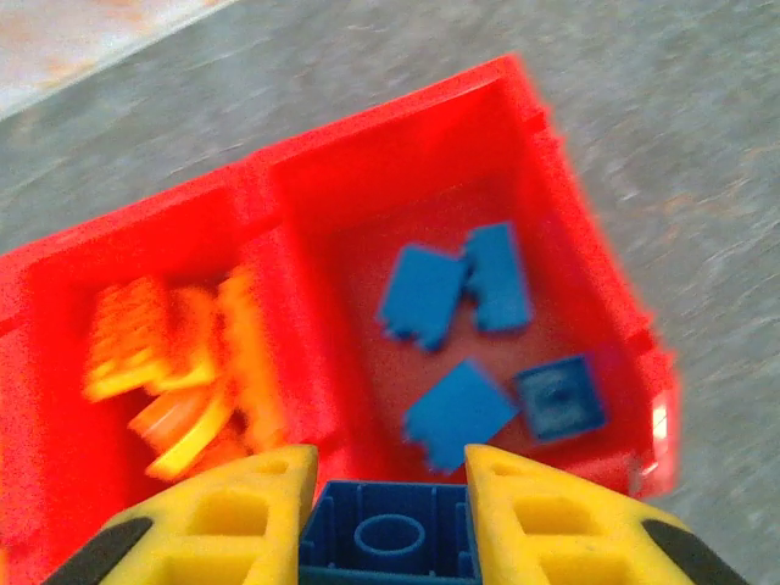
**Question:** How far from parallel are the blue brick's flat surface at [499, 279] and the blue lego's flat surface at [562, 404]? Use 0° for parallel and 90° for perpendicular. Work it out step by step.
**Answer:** Normal (right, down, forward): [-0.23, -0.23, -0.95]
Other normal: [-0.31, -0.27, -0.91]
Result: 6°.

